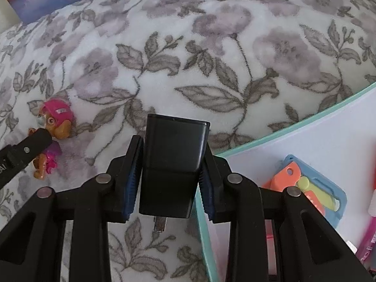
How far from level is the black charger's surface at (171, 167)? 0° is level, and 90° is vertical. 25 degrees.
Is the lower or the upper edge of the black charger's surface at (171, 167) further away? Lower.
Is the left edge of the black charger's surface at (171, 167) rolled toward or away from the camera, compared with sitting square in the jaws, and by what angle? 4 degrees away.
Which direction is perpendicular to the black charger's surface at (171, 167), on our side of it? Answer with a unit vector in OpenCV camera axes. x=0.04, y=0.22, z=-0.97
